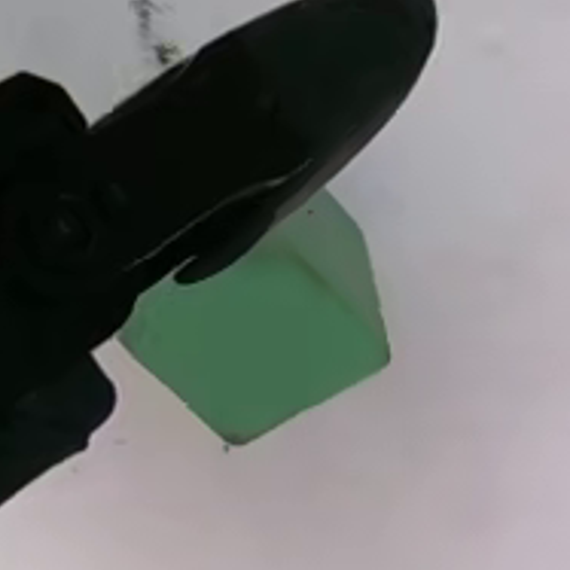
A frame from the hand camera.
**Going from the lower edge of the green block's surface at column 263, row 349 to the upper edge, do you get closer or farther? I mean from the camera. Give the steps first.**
Normal (right, down, forward): x=0.06, y=0.67, z=-0.74
Result: closer

